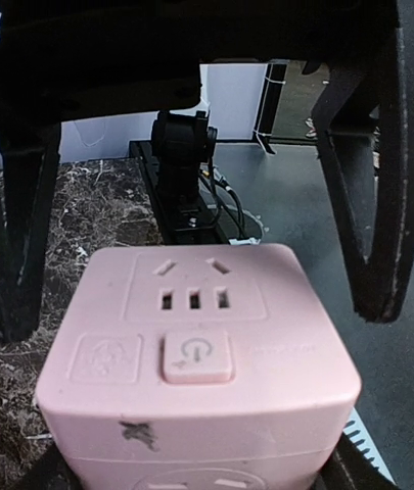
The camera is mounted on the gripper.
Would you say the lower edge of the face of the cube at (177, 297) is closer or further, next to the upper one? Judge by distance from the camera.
Closer.

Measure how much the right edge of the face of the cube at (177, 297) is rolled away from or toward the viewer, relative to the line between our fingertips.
Away from the viewer by 1 degree.

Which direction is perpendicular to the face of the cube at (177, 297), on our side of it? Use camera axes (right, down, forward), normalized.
(0.01, -0.87, -0.50)

